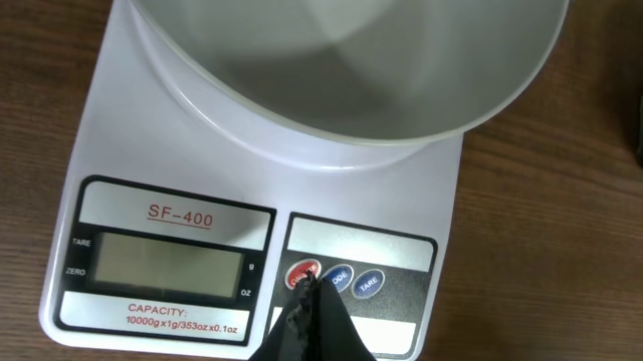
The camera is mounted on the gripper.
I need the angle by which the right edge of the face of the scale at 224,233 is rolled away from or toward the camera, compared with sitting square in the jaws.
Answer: 13 degrees away from the camera
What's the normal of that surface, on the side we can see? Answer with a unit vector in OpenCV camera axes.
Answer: x=0.23, y=0.04, z=-0.97
